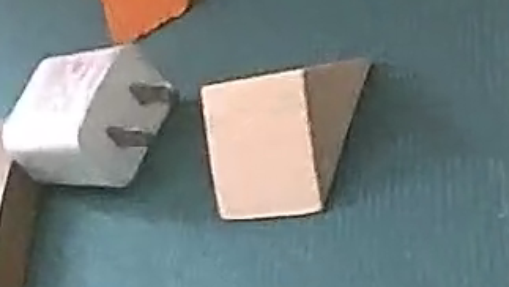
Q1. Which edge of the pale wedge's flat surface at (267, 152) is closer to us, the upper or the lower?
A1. The upper edge

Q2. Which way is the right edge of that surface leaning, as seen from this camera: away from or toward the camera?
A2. Toward the camera

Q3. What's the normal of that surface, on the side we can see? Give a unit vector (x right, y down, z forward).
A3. (-0.65, 0.12, -0.75)

